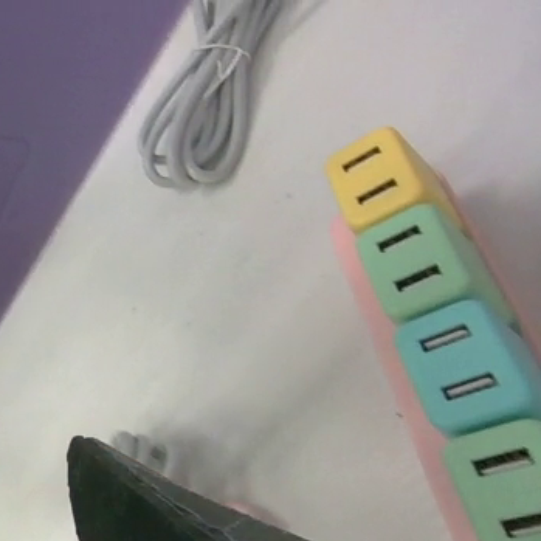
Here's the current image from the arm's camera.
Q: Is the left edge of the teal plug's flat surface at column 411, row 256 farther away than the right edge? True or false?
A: true
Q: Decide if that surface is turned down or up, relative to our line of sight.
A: up
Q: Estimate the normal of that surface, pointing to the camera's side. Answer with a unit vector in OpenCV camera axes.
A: x=-0.48, y=-0.46, z=-0.75
